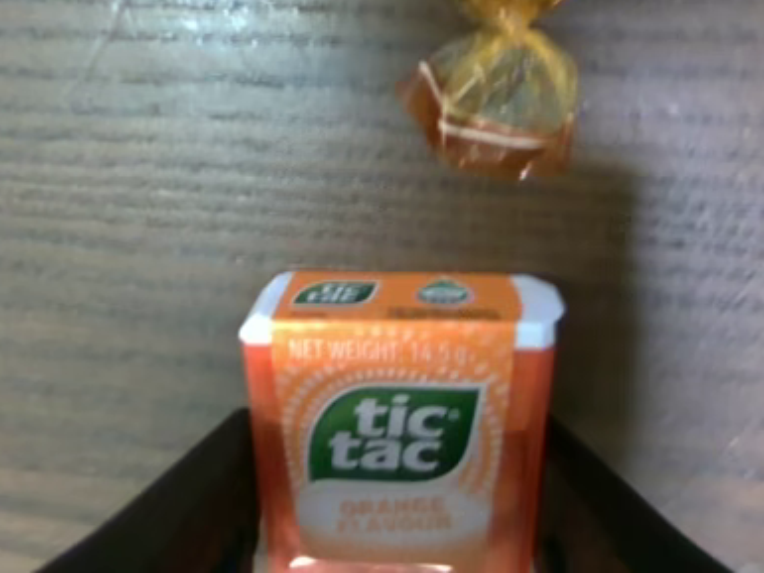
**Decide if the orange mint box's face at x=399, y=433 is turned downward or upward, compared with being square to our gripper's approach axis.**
Upward.

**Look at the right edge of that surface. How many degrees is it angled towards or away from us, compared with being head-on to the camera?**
0°.

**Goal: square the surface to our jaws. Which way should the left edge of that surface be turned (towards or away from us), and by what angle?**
Turn it 2° away from us.

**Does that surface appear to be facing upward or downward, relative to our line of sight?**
Downward.

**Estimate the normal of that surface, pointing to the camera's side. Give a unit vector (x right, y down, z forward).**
x=-0.03, y=0.37, z=-0.93

